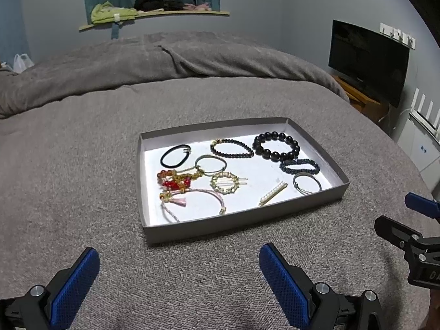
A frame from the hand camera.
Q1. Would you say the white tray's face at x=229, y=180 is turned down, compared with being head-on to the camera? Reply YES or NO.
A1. NO

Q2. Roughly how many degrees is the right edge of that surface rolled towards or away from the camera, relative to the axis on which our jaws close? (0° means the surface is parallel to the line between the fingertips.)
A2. 5° towards the camera

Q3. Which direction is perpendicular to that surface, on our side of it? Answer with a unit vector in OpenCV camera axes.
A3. (0.06, -0.77, -0.64)

